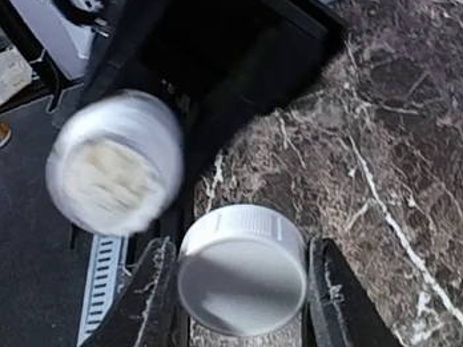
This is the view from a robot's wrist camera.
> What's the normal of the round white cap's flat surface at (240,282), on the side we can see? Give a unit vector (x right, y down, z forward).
[-0.04, 0.37, -0.93]
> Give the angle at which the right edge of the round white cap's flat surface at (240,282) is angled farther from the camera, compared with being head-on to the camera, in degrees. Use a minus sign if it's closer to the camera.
-2
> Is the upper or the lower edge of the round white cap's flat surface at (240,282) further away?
The lower edge.
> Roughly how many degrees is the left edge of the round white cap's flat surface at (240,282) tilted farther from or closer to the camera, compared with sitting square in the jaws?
1° farther from the camera.
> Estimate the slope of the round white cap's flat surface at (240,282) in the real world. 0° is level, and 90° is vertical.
62°.
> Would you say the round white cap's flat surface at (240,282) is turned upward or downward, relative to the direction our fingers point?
Upward.
